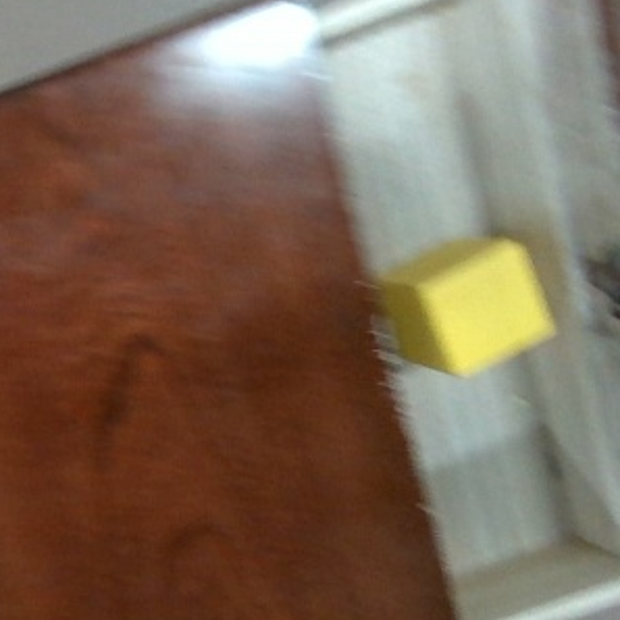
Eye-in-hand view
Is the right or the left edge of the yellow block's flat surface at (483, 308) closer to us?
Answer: The left edge.
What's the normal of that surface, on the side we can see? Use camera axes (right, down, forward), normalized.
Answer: [0.42, 0.05, -0.91]
